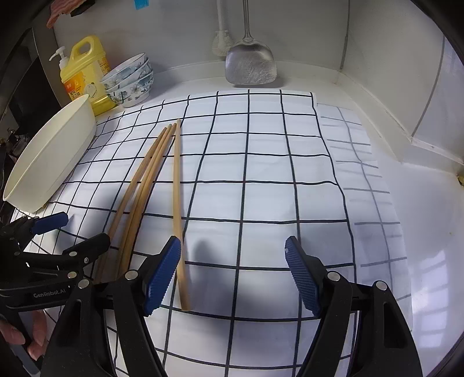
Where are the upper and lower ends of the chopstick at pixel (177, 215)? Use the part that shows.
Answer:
(179, 119) and (186, 310)
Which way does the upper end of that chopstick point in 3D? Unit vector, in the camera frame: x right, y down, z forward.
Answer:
(-0.19, -0.80, 0.58)
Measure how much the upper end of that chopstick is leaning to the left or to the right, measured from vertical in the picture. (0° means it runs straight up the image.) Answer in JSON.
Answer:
{"direction": "left", "degrees": 2}
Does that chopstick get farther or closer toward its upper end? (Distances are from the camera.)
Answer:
Farther
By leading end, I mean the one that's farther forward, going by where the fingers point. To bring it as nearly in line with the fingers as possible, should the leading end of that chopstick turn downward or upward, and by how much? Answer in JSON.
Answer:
{"turn": "down", "degrees": 42}
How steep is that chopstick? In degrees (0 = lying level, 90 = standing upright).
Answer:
1 degree
